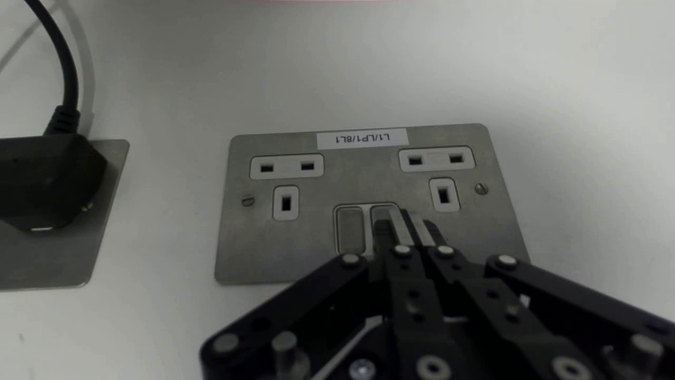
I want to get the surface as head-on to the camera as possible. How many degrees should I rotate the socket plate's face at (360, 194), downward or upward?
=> turn it down by 29 degrees
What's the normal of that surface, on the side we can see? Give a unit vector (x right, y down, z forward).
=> (-0.02, -0.49, -0.87)
